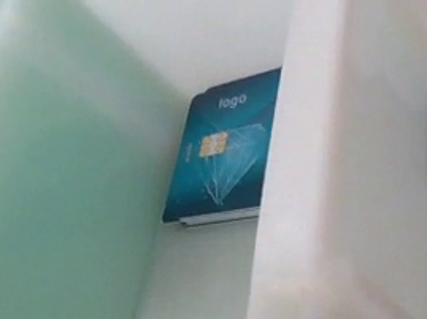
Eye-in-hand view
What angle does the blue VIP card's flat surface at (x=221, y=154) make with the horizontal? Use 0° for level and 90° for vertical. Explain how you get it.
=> Normal (right, down, forward): (-0.59, -0.44, -0.67)
Up: (-0.57, -0.50, -0.65)
Result: 4 deg.
